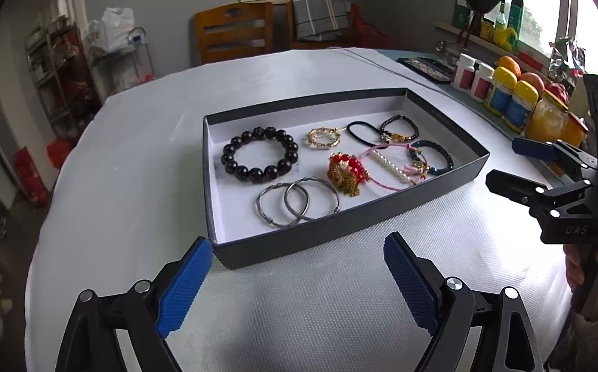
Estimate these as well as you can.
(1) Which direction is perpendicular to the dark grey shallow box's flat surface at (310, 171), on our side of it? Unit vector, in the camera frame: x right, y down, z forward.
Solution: x=-0.01, y=-0.67, z=-0.74
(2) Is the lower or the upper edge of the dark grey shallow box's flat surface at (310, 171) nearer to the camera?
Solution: Lower
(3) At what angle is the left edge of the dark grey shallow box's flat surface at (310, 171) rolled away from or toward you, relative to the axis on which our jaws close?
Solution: 1 degree away
